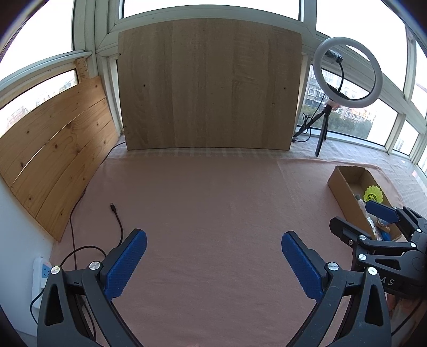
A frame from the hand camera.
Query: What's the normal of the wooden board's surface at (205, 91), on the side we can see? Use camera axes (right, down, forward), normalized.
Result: x=0.02, y=0.51, z=-0.86
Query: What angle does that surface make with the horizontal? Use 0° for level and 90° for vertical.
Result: 79 deg
